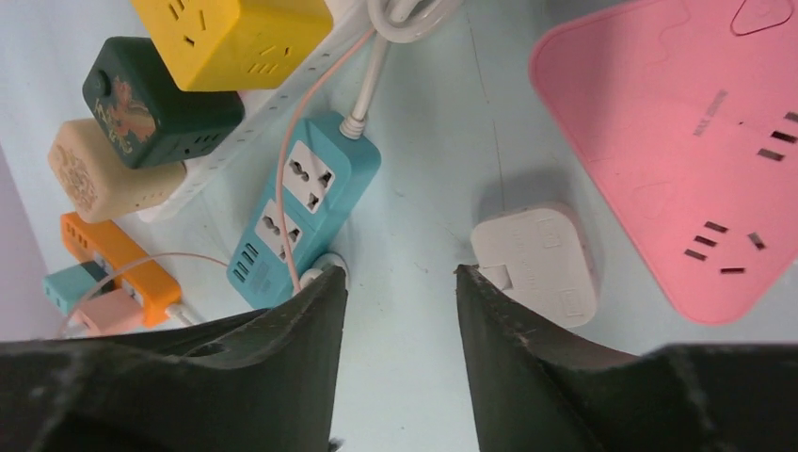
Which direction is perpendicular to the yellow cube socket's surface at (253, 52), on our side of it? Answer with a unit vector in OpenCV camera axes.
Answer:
x=0.48, y=0.88, z=0.00
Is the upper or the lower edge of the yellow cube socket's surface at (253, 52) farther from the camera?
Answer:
Lower.
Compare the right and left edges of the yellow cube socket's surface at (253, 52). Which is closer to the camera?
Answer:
Left.
